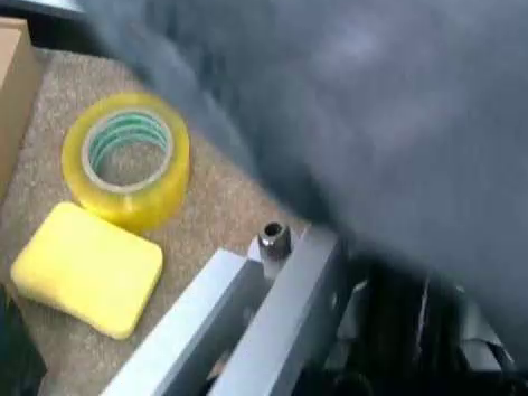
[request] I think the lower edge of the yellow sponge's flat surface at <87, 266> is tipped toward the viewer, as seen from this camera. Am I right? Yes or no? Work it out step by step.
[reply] Normal (right, down, forward): (0.15, -0.41, -0.90)
Result: yes
